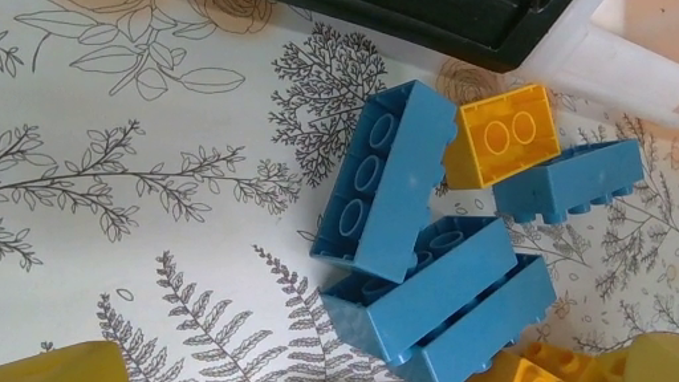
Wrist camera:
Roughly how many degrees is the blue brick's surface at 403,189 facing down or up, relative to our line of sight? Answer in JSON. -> {"direction": "up", "degrees": 3}
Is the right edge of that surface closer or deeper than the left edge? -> deeper
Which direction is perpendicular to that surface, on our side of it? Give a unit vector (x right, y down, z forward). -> x=0.45, y=-0.04, z=-0.89
